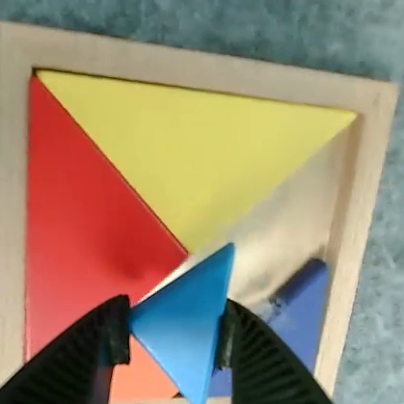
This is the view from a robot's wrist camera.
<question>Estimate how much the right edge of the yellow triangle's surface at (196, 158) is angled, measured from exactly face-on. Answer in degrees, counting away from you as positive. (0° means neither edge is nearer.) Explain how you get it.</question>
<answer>Normal (right, down, forward): [0.29, 0.15, -0.95]
Result: 16</answer>
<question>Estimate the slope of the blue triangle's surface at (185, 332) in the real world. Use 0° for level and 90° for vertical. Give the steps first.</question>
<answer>Normal (right, down, forward): [0.01, -0.08, -1.00]
Up: [0.27, 0.18, -0.95]
Result: 21 degrees.</answer>
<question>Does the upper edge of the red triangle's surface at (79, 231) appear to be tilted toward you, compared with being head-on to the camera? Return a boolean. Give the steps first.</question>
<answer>Normal (right, down, forward): [0.26, 0.18, -0.95]
Result: True</answer>
